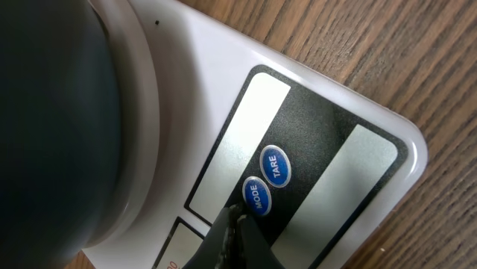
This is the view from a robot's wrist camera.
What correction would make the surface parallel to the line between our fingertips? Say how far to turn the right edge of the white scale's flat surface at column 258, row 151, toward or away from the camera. turn it 23 degrees away from the camera
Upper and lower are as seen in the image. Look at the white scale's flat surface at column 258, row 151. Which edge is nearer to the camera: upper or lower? upper
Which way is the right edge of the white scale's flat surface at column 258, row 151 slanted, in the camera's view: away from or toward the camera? toward
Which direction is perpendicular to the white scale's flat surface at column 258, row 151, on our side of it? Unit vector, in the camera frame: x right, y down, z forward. x=-0.40, y=0.12, z=-0.91
